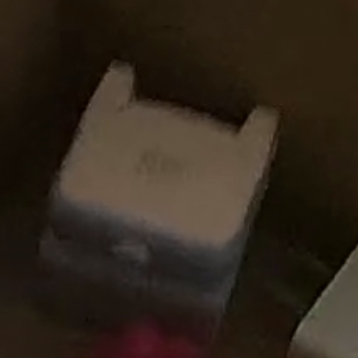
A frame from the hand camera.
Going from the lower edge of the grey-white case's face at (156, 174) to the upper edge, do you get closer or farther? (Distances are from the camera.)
farther

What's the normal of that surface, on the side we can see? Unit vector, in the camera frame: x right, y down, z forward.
x=0.11, y=-0.58, z=-0.81

